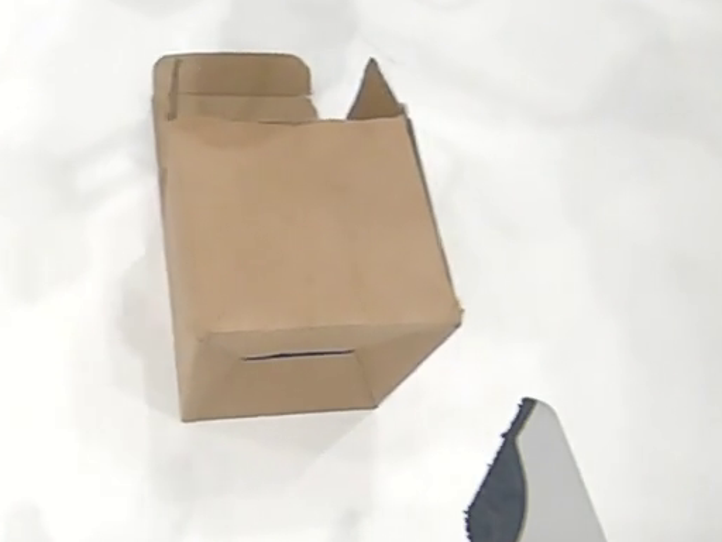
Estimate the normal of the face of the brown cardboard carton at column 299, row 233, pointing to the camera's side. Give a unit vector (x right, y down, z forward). [0.31, -0.51, -0.81]
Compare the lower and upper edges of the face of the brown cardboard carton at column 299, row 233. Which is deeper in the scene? upper
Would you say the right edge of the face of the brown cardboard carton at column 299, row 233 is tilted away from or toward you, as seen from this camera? away
